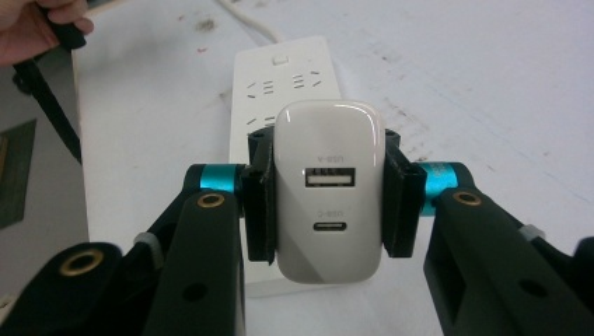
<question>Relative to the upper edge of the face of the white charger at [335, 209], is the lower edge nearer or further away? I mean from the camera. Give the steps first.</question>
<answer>Normal (right, down, forward): (-0.04, 0.07, -1.00)
Result: further away</answer>
